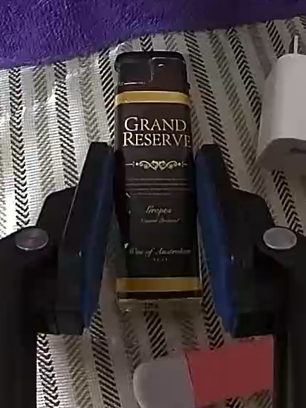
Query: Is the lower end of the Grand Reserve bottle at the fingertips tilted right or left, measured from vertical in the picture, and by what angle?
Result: 3 degrees right
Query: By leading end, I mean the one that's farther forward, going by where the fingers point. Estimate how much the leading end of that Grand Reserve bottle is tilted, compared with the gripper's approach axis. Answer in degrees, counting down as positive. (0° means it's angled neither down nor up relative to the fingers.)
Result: -41
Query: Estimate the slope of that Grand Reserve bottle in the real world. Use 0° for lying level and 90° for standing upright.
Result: 3 degrees
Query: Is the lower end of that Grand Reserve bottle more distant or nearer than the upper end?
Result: Nearer
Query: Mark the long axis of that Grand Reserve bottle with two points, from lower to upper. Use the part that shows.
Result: (161, 301) and (149, 50)
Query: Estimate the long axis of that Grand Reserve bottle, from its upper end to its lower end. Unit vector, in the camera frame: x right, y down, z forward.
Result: [0.04, 0.97, -0.22]
